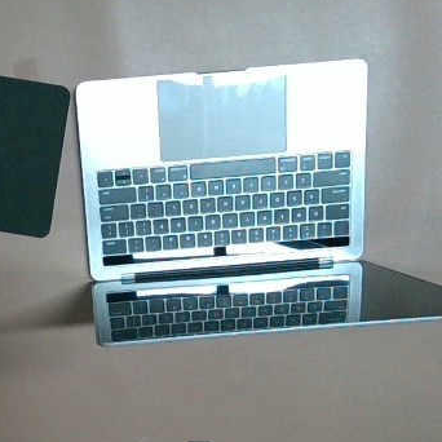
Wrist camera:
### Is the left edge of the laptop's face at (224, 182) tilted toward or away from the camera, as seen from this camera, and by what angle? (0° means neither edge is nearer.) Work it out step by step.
Normal (right, down, forward): x=0.28, y=0.09, z=-0.95
Result: 17° toward

